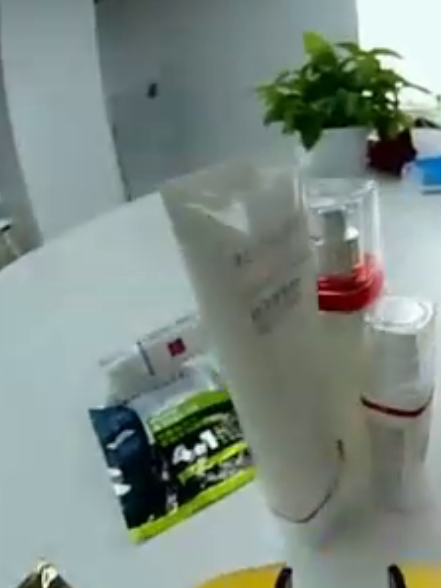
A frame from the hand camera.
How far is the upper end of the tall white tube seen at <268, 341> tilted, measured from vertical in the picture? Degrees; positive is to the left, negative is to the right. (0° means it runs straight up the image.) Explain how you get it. Ends: upper <229, 163>; lower <314, 519>
Result: 13
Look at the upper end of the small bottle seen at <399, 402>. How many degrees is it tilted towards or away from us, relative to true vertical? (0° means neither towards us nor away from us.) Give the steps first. Ends: upper <399, 295>; lower <395, 509>
Axis, lower to upper (right, down, forward): (-0.21, -0.91, -0.35)
Up: (-0.22, -0.88, -0.42)
Result: 4 degrees away
